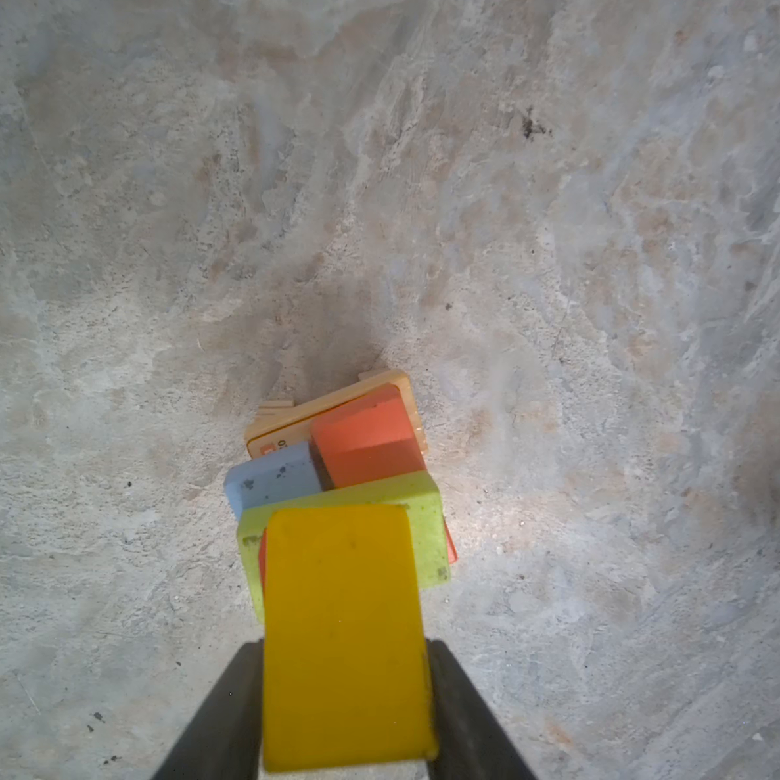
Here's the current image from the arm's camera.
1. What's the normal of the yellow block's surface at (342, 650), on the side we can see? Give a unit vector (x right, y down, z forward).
[0.11, -0.50, -0.86]
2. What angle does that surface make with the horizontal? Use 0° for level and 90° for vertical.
43 degrees
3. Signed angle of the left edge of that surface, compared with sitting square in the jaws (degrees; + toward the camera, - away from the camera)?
0
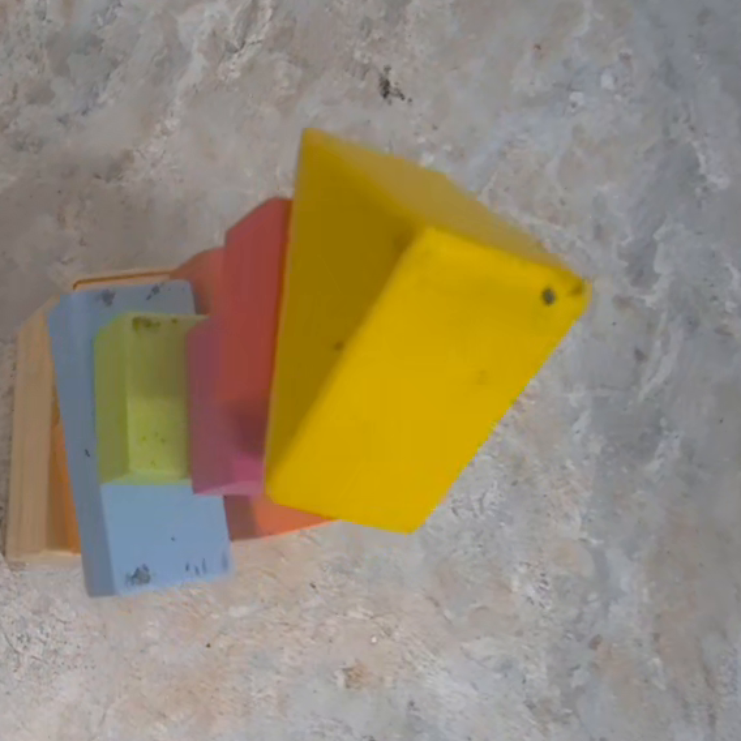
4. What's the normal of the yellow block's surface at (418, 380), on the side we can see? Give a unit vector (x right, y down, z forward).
[0.39, 0.47, -0.79]
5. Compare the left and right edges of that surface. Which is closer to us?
The left edge
